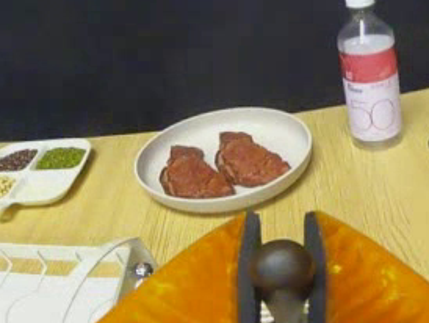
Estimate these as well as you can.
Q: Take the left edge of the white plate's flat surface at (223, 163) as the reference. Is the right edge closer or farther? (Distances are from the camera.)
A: closer
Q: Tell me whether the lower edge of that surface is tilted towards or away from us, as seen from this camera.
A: towards
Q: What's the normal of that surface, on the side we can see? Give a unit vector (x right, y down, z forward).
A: [-0.25, -0.80, -0.55]
